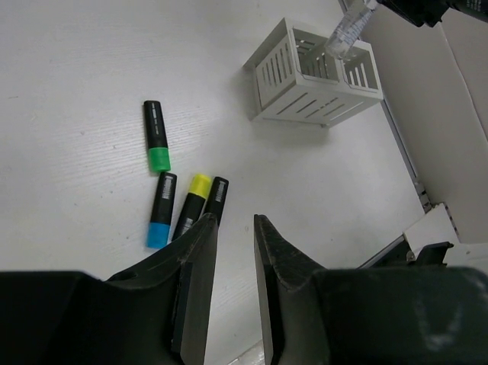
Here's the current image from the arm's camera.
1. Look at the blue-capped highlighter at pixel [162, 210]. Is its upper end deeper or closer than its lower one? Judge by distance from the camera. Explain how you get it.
Ends: upper [169, 172]; lower [156, 248]
Axis, lower to upper (right, down, forward): x=0.09, y=-0.95, z=0.31
Result: Deeper.
